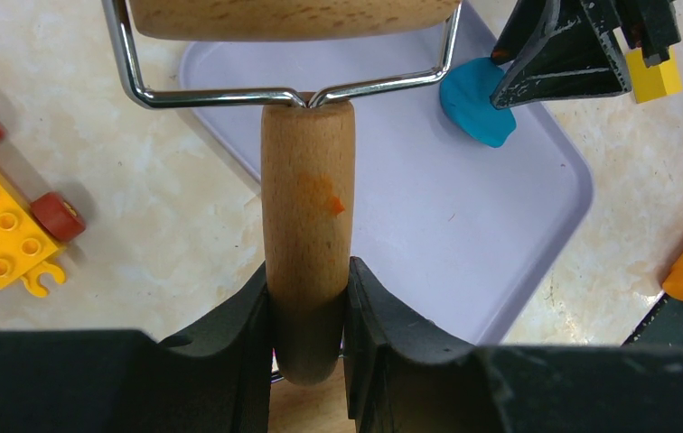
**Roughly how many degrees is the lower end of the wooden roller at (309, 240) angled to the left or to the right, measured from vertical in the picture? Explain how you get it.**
Ends: lower (305, 384); upper (314, 101)
Result: 2 deg to the left

